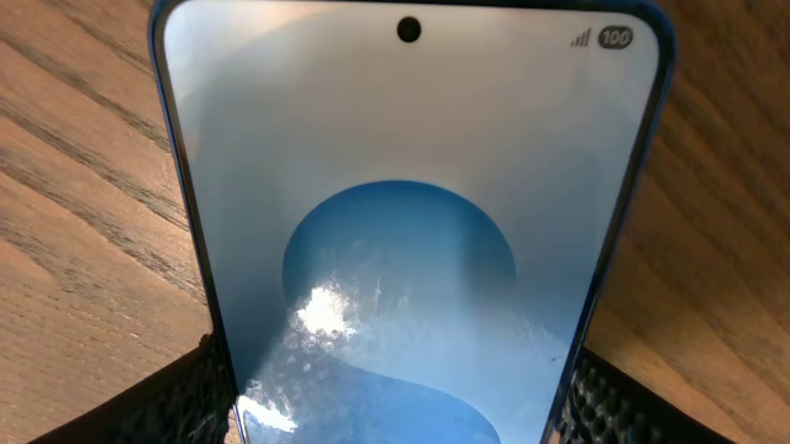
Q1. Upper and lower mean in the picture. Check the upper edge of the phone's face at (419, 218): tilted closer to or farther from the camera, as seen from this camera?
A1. Closer to the camera

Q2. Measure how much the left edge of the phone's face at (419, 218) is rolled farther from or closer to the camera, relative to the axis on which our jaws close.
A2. Farther from the camera by 2°

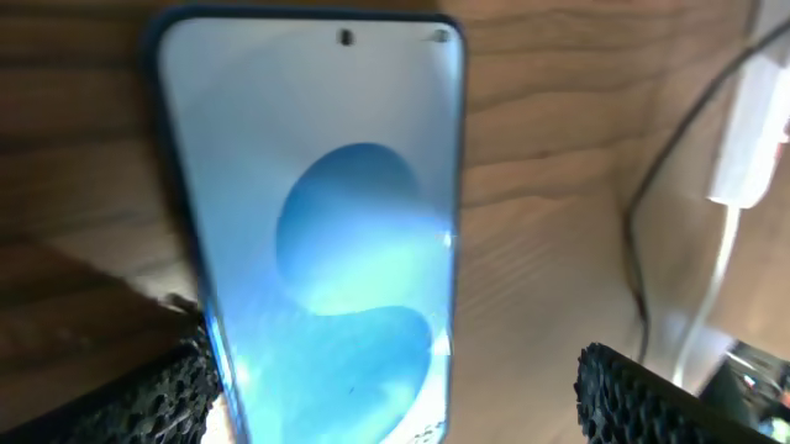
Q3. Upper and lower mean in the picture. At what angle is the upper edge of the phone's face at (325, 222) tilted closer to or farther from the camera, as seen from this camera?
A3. Closer to the camera by 18°

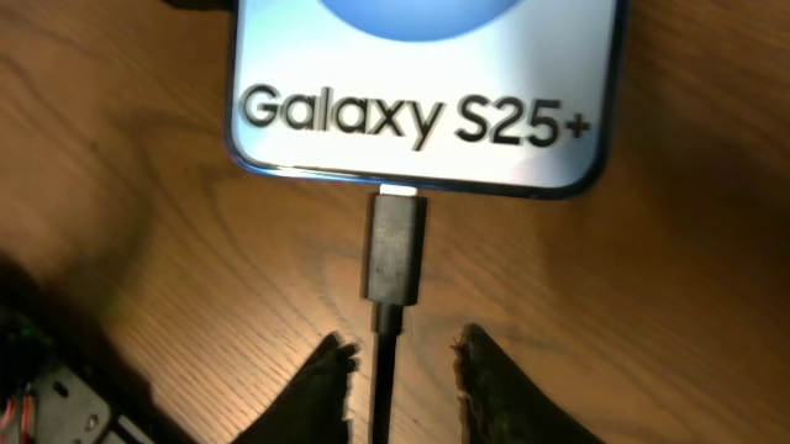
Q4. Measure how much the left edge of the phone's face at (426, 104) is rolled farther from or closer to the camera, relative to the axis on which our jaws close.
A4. Farther from the camera by 7°

